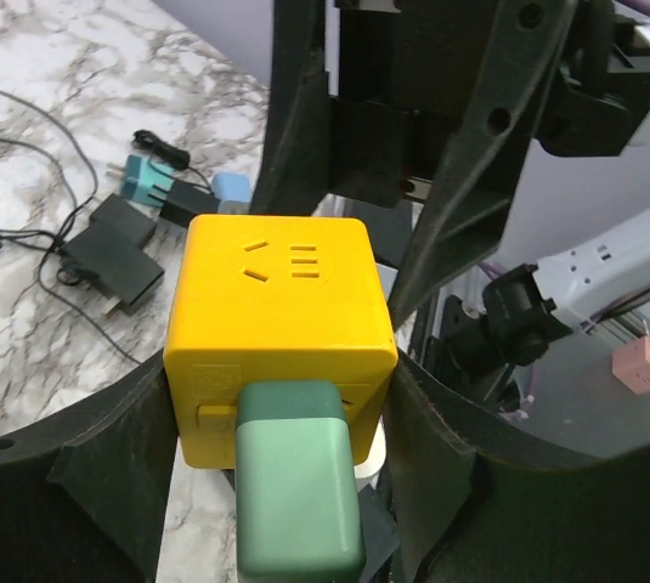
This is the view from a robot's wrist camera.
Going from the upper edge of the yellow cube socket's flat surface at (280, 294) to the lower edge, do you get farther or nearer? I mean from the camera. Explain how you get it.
Normal (right, down, forward): [0.09, -0.72, -0.68]
Result: Nearer
